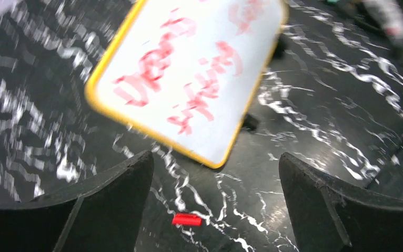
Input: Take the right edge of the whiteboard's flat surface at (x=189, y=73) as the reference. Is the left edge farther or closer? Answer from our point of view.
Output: Closer.
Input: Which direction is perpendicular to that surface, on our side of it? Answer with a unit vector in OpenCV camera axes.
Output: (0.67, 0.16, -0.72)
